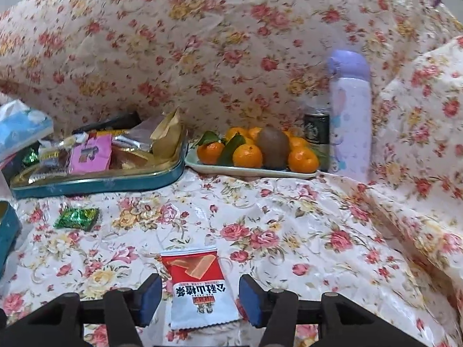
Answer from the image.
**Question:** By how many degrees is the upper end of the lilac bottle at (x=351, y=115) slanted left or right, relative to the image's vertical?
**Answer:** 2 degrees left

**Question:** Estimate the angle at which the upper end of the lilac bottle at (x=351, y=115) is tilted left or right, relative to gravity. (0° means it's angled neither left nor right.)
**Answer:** 10 degrees left

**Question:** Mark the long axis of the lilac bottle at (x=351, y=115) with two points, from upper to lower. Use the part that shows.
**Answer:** (x=345, y=50) and (x=349, y=180)

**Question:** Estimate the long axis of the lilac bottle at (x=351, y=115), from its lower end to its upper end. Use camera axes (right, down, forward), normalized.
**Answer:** x=-0.04, y=-0.98, z=-0.19

